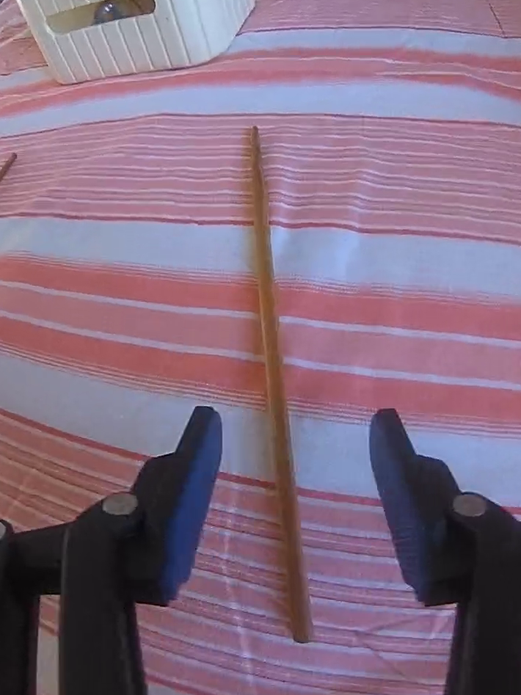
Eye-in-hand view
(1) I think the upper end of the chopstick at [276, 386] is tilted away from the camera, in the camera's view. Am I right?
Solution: Yep
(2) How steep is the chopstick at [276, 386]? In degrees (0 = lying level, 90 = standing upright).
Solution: 1 degree
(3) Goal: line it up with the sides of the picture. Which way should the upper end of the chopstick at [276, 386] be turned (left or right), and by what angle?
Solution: Turn it right by 6 degrees
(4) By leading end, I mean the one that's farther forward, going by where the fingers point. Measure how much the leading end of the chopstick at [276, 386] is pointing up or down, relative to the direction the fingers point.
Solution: Up by 44 degrees
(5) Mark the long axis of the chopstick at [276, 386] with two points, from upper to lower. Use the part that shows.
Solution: [253, 126] and [304, 642]
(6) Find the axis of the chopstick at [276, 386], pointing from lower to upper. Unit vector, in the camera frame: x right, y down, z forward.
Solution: [-0.07, -0.90, 0.43]
